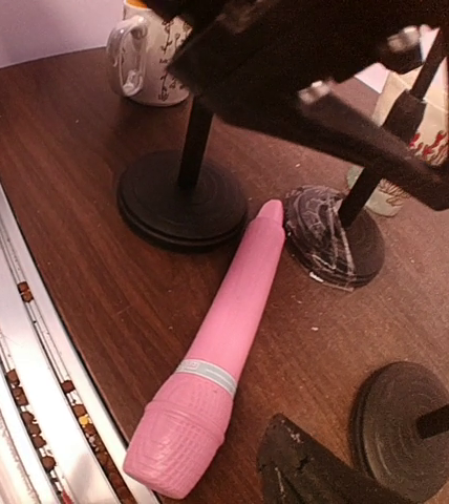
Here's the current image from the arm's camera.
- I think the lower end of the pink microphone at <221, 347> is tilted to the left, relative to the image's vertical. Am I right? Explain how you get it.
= Ends: lower <150, 488>; upper <277, 200>
Result: yes
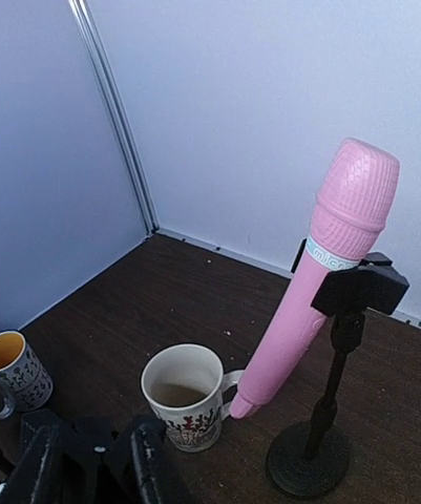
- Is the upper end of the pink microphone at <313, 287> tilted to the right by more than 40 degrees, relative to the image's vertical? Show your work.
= Ends: upper <370, 145>; lower <235, 418>
Result: no
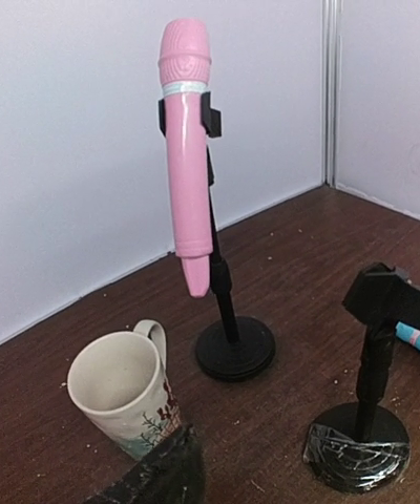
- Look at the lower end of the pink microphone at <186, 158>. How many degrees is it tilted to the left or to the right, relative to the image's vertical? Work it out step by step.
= Ends: lower <199, 296>; upper <185, 19>
Result: 3 degrees right
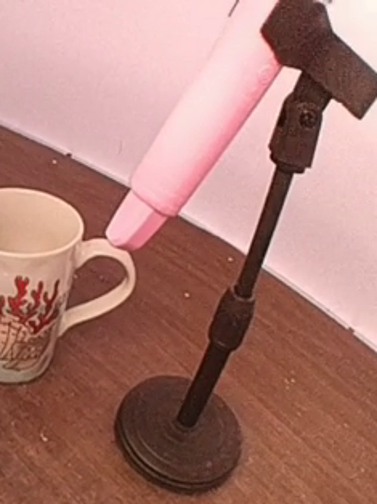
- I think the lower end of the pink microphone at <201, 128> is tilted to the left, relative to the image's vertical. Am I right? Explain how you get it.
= Ends: lower <119, 248>; upper <279, 2>
Result: yes
